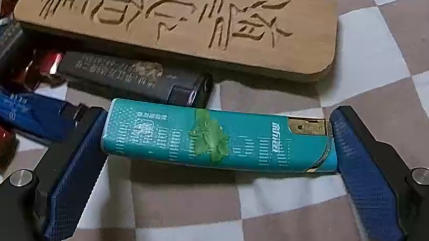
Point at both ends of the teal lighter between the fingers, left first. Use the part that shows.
x=104, y=122 and x=338, y=148
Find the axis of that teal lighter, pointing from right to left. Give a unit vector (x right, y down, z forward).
[-0.99, -0.12, 0.02]
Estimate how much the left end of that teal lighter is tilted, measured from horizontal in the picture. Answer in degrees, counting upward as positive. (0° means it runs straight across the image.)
6
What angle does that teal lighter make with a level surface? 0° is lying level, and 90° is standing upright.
13°
